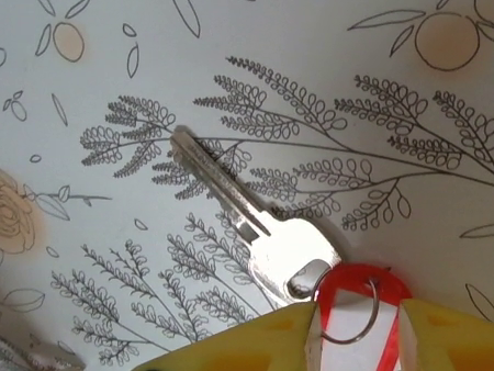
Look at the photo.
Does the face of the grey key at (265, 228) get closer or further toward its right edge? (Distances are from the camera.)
Closer
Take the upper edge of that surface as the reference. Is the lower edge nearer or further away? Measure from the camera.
Further away
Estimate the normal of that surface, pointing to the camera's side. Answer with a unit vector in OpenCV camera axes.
x=-0.51, y=0.36, z=-0.79
